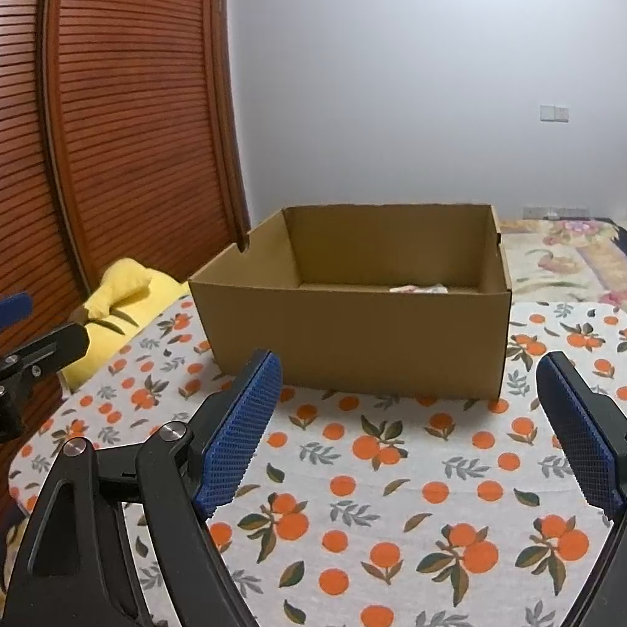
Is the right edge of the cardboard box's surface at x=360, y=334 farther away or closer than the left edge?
closer
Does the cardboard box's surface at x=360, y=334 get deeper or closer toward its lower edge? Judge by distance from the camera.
deeper
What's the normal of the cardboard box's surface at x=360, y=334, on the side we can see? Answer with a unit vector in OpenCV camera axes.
[-0.33, 0.58, -0.74]
